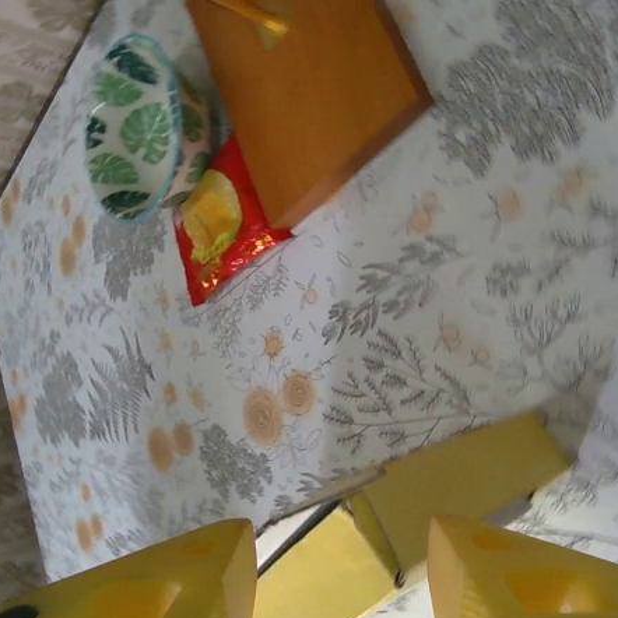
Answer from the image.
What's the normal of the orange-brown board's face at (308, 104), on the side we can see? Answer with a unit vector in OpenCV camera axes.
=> (-0.69, 0.05, -0.72)
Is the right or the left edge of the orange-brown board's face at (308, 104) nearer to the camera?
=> right
